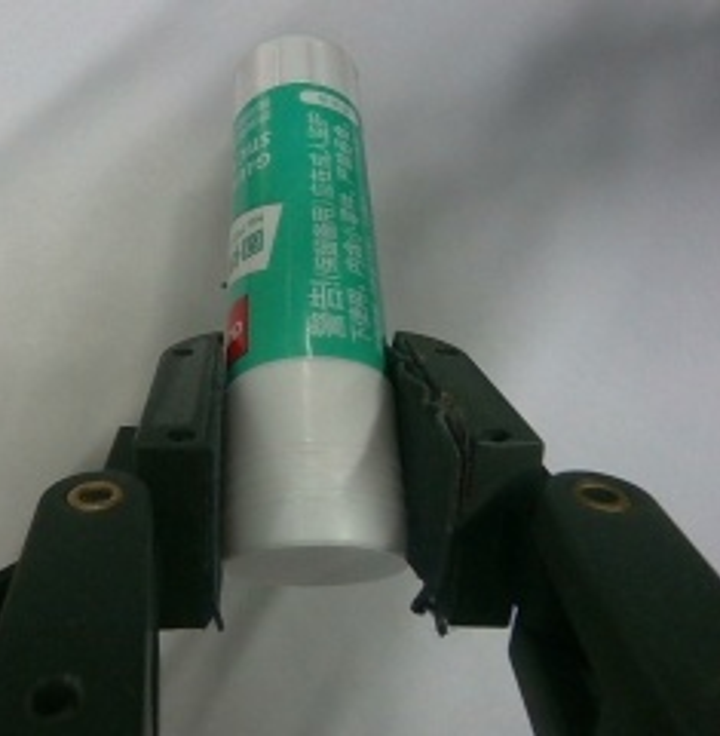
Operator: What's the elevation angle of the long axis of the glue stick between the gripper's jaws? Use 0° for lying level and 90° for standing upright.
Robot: 1 degree
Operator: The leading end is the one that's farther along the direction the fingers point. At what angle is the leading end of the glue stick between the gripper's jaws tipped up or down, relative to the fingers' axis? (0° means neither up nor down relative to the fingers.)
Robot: 46 degrees up
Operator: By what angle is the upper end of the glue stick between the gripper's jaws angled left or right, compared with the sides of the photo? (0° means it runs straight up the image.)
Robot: 2 degrees left
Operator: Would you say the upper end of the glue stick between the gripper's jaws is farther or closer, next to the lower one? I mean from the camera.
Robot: farther
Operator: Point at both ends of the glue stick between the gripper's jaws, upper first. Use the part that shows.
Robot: (300, 37) and (314, 585)
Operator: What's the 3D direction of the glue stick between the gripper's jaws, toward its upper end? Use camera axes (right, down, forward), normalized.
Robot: x=-0.06, y=-0.90, z=0.44
